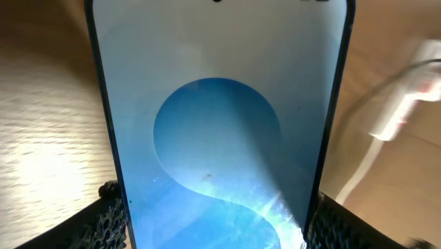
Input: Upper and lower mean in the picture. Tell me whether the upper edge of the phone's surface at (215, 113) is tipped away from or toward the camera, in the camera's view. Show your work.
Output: Normal (right, down, forward): (-0.02, 0.33, -0.94)
Result: toward the camera
